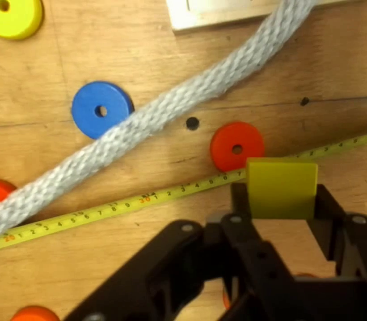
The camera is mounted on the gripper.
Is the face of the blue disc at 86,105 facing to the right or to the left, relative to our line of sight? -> to the left
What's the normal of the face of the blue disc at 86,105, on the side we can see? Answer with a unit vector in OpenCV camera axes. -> [-0.07, 0.23, -0.97]
